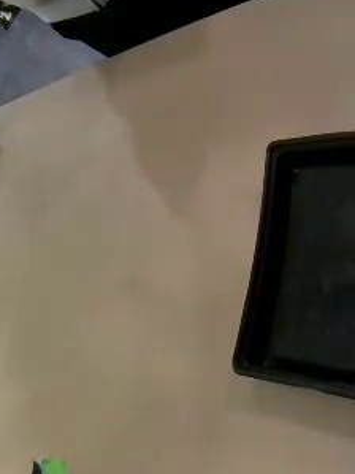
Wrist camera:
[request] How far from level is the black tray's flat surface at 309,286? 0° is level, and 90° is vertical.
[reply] 2 deg
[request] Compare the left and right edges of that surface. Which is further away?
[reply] left
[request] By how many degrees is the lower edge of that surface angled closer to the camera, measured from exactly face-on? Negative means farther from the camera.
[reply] 20
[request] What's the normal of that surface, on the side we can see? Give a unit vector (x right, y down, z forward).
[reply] (-0.58, -0.35, -0.73)
